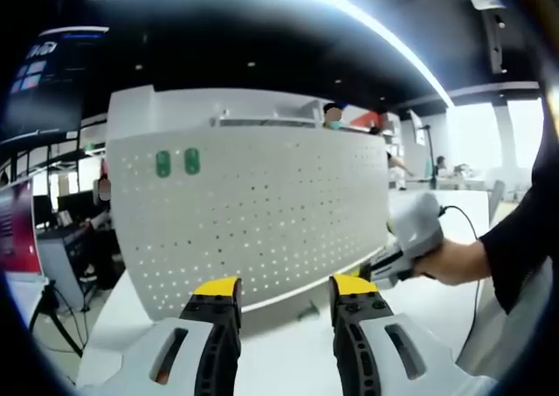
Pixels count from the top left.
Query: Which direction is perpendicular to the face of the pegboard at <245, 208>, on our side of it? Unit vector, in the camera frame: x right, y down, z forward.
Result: (0.44, 0.08, -0.90)
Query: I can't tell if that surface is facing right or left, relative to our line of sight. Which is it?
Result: right
